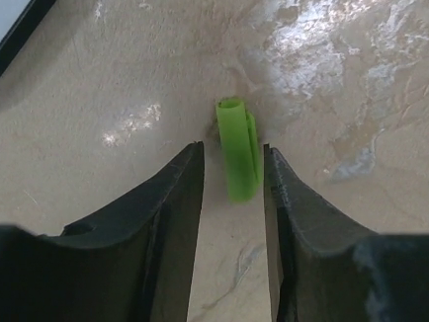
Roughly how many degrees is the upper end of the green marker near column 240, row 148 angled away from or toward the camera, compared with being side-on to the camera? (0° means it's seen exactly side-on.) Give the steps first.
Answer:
Ends: upper column 231, row 98; lower column 249, row 200
Axis, lower to upper (right, down, forward): x=-0.17, y=-0.78, z=-0.60
Result: Toward the camera by 37°
